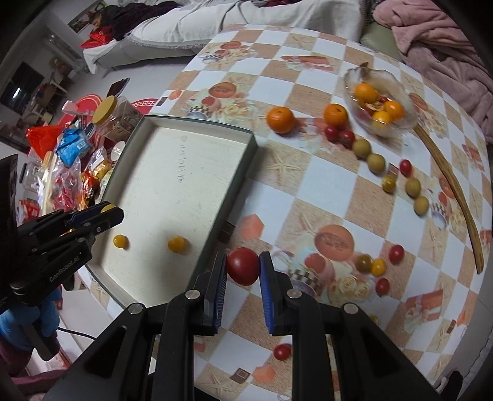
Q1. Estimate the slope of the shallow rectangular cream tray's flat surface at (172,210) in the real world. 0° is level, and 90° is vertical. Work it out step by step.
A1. Normal (right, down, forward): x=-0.19, y=-0.25, z=-0.95
Up: x=-0.18, y=-0.25, z=-0.95
Result: 0 degrees

